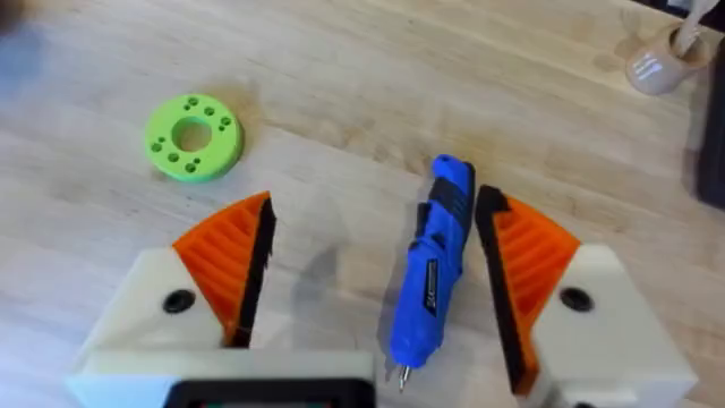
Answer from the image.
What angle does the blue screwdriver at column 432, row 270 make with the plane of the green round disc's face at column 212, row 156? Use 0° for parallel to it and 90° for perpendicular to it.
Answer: 2 degrees
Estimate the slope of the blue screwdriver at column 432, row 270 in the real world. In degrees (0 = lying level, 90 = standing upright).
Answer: 2 degrees
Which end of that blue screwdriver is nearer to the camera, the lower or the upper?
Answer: lower
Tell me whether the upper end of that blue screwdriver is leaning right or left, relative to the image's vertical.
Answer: right
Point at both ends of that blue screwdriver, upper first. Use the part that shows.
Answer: column 462, row 158 and column 400, row 391
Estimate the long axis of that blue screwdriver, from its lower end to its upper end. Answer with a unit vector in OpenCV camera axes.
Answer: [0.31, -0.91, 0.28]
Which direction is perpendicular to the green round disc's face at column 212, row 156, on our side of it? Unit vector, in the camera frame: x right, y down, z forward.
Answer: [0.09, -0.22, -0.97]
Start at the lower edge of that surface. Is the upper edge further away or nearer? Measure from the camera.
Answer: further away
